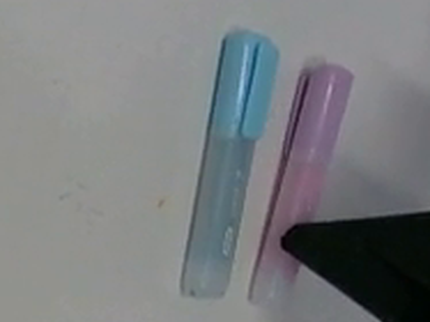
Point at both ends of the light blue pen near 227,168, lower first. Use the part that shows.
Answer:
198,297 and 257,31
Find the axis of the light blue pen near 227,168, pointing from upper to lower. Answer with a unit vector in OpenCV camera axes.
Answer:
(-0.18, 0.98, 0.01)
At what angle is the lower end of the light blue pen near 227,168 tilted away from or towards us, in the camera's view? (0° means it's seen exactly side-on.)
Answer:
1° away
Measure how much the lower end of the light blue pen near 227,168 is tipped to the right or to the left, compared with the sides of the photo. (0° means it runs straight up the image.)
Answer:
12° left
